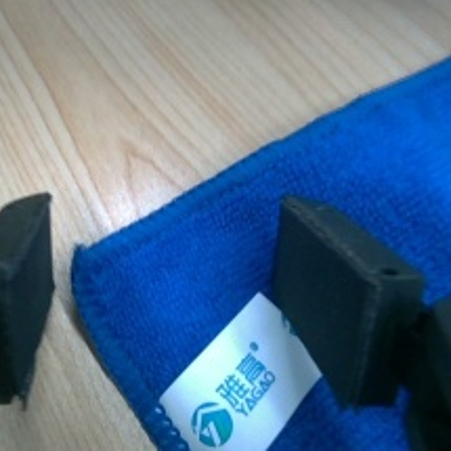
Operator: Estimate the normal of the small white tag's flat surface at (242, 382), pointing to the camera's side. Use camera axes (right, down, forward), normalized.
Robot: (0.19, -0.42, -0.89)
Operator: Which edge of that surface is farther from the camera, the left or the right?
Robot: Right.
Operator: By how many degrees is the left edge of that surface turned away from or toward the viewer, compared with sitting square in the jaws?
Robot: Away by 1 deg.
